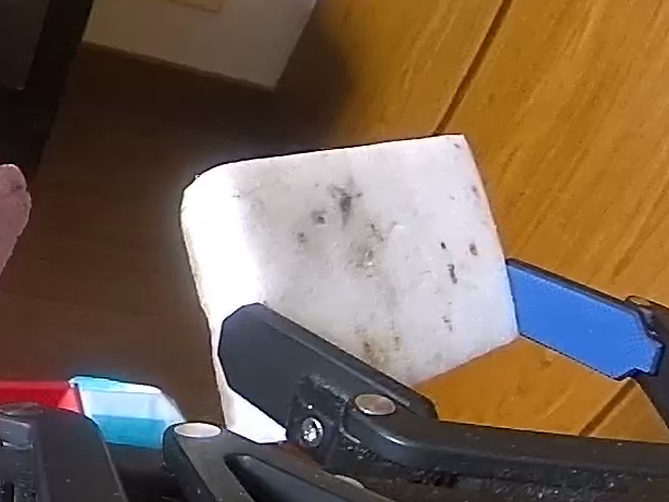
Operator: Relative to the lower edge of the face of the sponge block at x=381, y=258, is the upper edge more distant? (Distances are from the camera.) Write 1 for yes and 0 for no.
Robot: 1
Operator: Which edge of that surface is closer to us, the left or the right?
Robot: Left
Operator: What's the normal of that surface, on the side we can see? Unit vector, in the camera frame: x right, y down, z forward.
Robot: [0.67, -0.23, -0.71]
